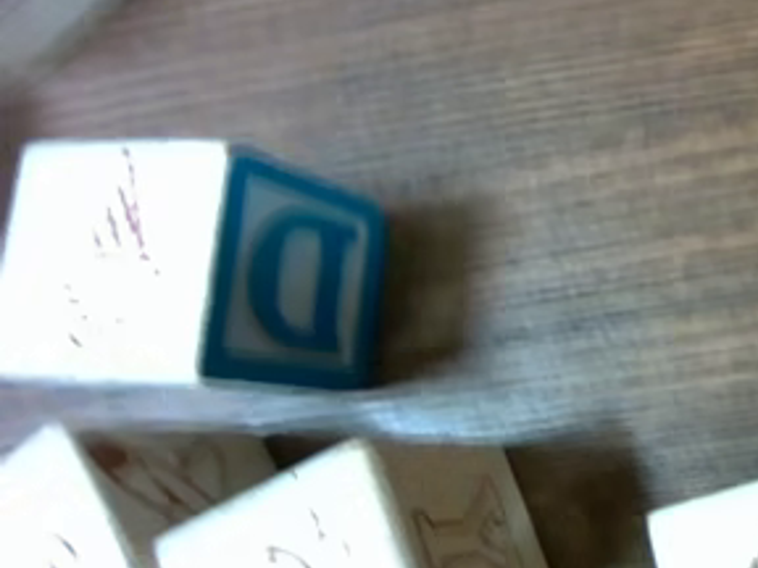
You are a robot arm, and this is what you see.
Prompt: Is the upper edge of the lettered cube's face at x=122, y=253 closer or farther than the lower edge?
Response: Farther.

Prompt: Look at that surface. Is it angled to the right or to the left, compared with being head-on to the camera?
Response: Left.

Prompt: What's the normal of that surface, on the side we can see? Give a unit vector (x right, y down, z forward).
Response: x=-0.59, y=-0.17, z=-0.79

